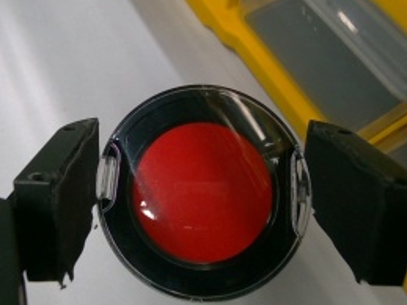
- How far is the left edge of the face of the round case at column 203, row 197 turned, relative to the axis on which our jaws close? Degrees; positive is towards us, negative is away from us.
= -4
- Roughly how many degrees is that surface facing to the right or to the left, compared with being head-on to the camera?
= 2° to the right
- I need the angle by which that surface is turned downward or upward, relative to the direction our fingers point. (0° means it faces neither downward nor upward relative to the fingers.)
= 34° upward
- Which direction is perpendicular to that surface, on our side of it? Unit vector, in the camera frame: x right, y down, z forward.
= (0.04, -0.18, -0.98)
